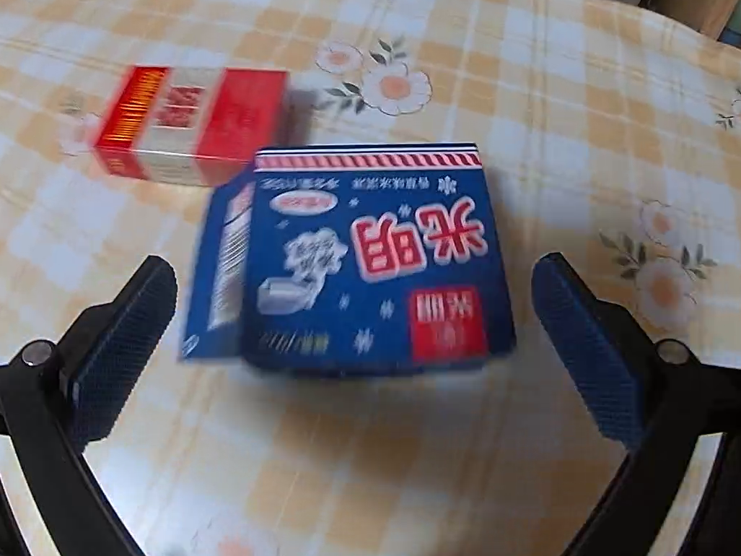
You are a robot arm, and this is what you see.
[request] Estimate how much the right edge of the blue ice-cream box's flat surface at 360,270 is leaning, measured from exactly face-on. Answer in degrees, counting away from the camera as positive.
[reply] 2
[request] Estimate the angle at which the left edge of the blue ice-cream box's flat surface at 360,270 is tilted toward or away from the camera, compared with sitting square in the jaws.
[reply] 1 deg toward the camera
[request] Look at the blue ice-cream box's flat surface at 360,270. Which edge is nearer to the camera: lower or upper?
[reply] the lower edge
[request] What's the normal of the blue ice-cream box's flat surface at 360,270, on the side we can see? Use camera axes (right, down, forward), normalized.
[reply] x=0.05, y=-0.34, z=-0.94
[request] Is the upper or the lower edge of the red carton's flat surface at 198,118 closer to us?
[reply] the lower edge
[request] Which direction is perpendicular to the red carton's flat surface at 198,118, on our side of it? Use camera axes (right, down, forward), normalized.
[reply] x=0.04, y=-0.33, z=-0.94
